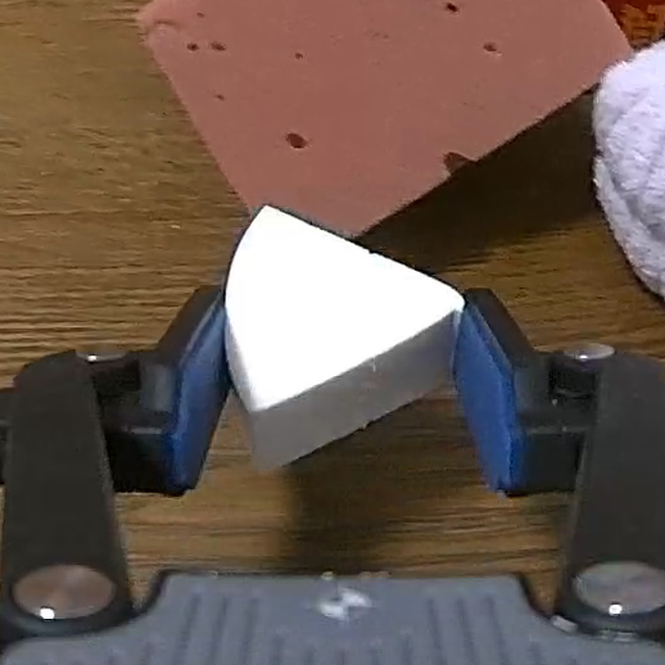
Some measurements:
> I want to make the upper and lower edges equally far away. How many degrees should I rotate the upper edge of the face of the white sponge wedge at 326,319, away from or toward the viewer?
turn it 44 deg toward the viewer
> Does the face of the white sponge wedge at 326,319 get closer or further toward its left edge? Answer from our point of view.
further
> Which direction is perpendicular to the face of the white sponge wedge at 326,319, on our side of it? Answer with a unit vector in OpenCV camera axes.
x=-0.12, y=-0.68, z=-0.73
